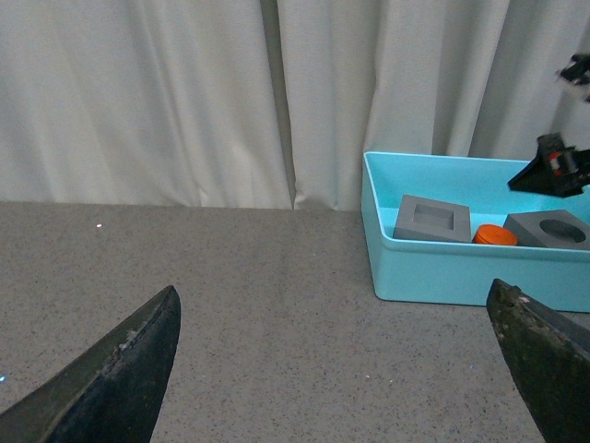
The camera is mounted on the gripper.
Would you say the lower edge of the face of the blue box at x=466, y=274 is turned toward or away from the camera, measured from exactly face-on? Away.
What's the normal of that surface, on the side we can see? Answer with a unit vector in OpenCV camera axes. x=-0.07, y=0.64, z=-0.77
